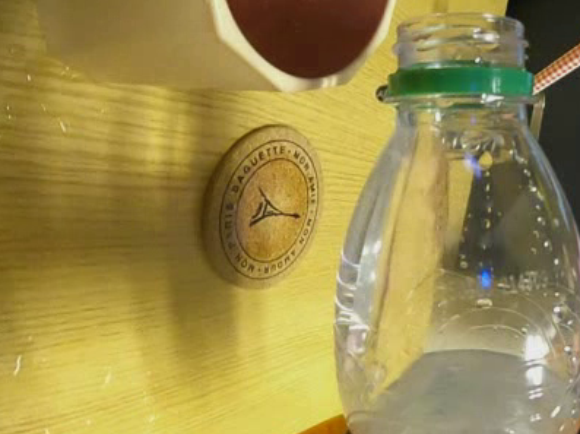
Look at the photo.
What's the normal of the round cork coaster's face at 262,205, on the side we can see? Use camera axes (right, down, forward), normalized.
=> x=0.72, y=0.04, z=-0.69
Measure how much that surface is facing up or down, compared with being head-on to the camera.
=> 2° down
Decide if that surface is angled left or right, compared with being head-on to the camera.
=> right
